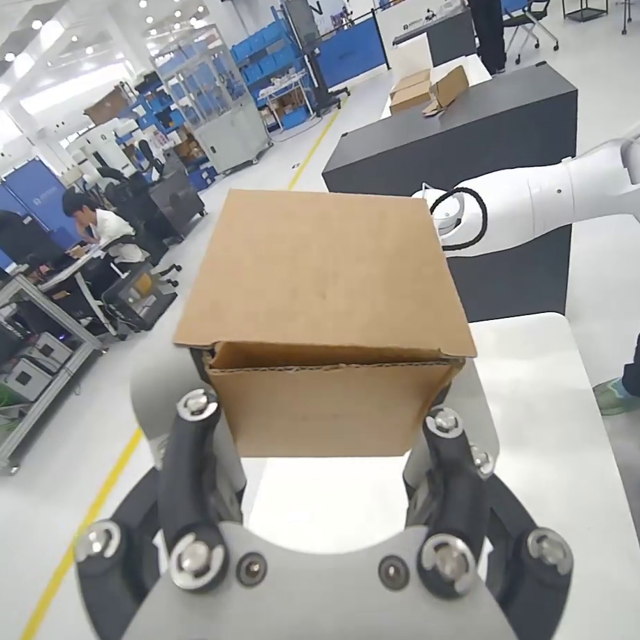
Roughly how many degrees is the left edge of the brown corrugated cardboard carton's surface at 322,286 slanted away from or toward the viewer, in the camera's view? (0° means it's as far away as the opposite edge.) Toward the viewer by 2 degrees
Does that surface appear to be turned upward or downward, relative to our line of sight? Upward
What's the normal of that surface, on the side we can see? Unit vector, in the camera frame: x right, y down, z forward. (0.02, -0.63, -0.78)
